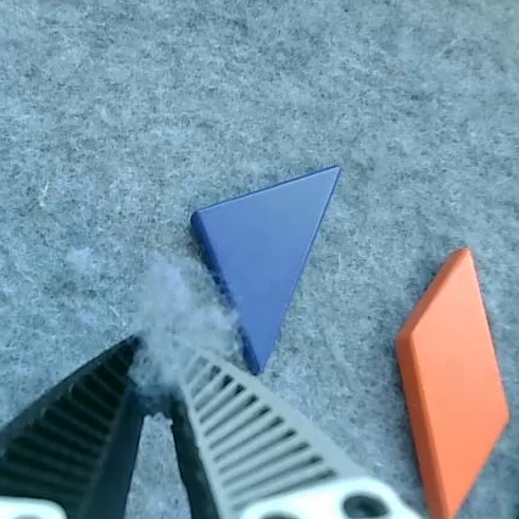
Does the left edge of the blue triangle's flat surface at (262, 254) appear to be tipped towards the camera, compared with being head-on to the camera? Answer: yep
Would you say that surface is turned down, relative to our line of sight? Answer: nope
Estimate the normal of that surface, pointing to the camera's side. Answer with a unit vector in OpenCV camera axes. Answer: x=0.27, y=-0.21, z=-0.94
